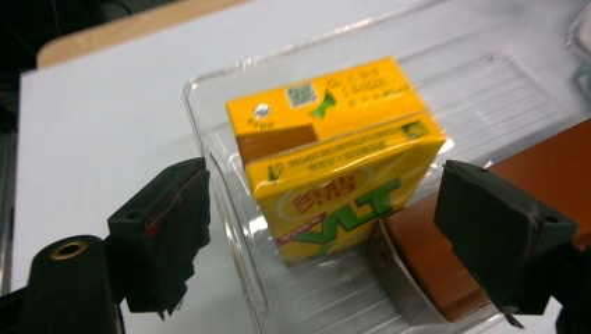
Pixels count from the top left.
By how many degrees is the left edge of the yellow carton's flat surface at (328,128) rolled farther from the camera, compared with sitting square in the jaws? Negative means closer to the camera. 3
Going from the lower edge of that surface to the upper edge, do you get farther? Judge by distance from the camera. yes
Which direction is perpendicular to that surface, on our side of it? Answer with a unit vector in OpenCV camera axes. [-0.06, -0.48, -0.88]
